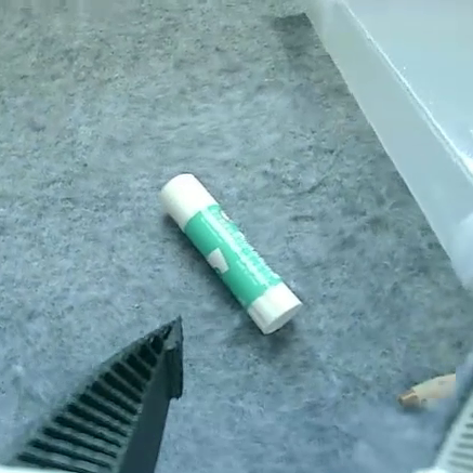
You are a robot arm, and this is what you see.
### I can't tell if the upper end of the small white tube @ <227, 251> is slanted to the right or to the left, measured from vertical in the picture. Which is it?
Left

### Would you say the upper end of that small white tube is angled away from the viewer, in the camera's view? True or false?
True

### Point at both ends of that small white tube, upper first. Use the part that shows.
<169, 181> and <286, 322>

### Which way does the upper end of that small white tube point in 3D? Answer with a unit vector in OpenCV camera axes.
[-0.60, -0.71, 0.37]

